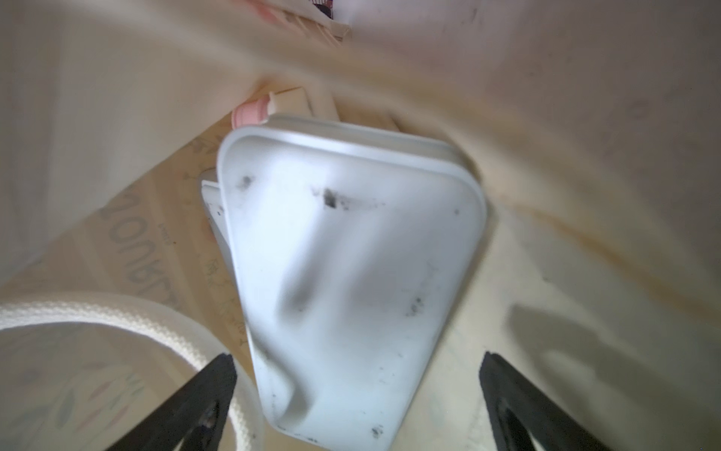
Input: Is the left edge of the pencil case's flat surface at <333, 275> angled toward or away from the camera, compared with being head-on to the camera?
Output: away from the camera
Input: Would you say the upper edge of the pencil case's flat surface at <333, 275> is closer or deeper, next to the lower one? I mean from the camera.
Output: closer
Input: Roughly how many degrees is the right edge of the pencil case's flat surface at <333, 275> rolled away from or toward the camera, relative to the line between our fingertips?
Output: 10 degrees toward the camera
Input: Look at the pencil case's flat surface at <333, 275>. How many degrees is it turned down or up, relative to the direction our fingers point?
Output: 3 degrees down
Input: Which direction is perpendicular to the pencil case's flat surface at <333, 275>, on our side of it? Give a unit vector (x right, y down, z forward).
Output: [-0.18, 0.49, -0.85]
